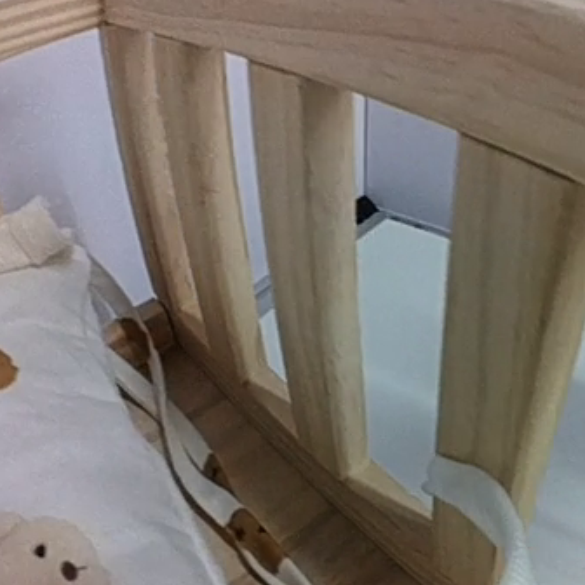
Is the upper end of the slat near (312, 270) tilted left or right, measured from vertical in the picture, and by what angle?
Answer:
5 degrees left
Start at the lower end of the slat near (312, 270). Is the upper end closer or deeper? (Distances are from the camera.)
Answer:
closer
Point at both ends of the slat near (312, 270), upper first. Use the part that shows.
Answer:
(301, 59) and (338, 479)
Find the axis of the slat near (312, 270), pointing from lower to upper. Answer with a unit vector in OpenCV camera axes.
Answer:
(-0.11, -0.79, -0.61)
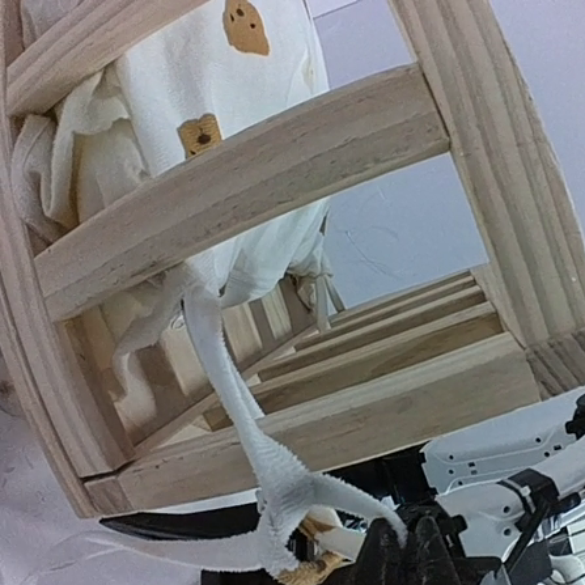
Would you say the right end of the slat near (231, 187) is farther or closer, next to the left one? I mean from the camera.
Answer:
closer
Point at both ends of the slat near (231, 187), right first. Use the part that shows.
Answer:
(435, 102) and (41, 298)
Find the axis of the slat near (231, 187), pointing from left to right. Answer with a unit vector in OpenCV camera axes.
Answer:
(0.88, -0.35, -0.32)
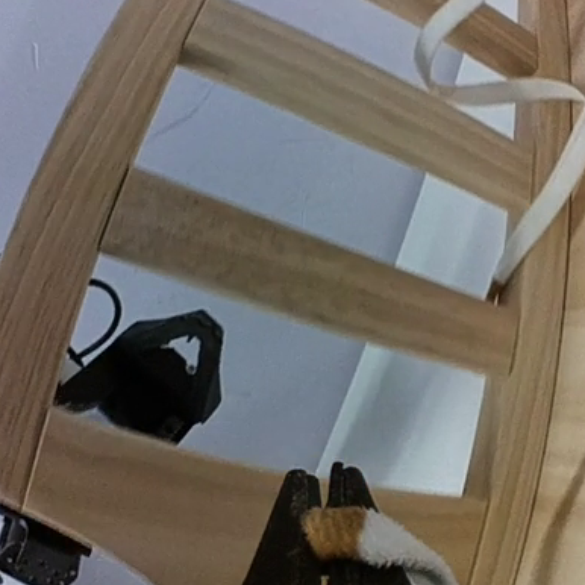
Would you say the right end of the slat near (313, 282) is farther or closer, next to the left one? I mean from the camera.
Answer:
farther
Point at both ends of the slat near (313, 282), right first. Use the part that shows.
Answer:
(514, 350) and (114, 208)
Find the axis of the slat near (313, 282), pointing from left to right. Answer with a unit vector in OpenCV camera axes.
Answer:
(0.90, 0.31, 0.29)
